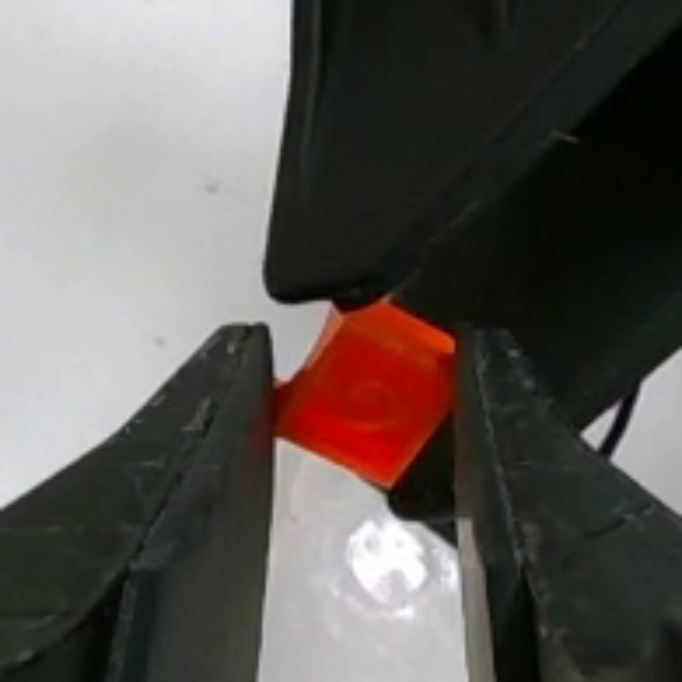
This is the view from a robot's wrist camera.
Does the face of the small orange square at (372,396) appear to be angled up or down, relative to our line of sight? Down.
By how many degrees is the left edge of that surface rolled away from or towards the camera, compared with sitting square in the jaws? 0°.
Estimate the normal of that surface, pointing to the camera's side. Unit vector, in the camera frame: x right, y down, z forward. [-0.04, 0.56, -0.83]
